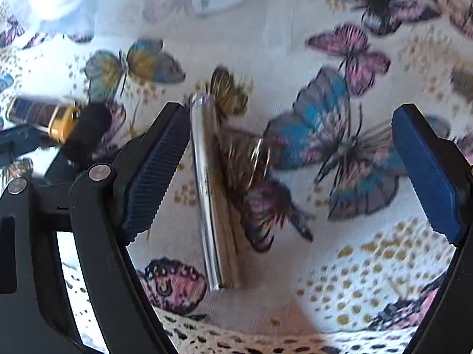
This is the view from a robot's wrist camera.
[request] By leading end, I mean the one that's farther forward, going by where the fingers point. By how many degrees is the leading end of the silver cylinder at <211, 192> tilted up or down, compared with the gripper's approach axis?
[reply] 31 degrees up.
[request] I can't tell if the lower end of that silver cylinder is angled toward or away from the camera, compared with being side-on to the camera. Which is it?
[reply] Toward the camera.
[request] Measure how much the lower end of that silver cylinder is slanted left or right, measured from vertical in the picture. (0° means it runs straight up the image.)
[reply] 7 degrees right.
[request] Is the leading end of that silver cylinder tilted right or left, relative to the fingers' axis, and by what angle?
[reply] 14 degrees left.
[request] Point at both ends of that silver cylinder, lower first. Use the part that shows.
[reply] <227, 289> and <202, 92>
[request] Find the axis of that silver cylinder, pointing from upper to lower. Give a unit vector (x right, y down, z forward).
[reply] [0.12, 0.94, -0.33]
